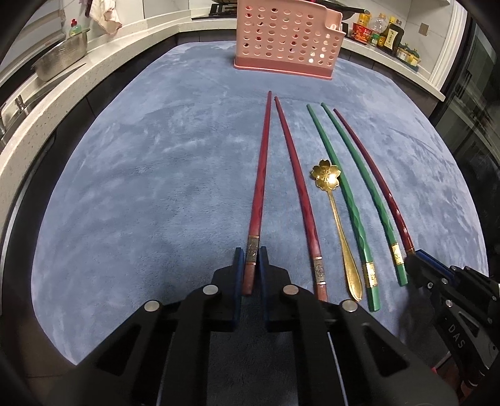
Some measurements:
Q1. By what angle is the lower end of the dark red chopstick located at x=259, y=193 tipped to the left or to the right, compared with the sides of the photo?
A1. to the left by 6°

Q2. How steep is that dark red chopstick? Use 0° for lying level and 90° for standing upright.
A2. 0°

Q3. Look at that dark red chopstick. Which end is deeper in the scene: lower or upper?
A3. the upper end

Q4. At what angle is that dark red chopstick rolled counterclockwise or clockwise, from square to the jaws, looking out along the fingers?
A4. clockwise by 10°

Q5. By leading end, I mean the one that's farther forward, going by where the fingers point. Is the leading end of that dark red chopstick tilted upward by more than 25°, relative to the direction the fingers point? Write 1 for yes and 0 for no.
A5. 1

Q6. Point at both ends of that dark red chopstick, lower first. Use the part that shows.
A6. x=246, y=295 and x=269, y=91

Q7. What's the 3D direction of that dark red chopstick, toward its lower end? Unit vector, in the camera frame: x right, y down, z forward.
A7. x=-0.12, y=0.86, z=-0.49

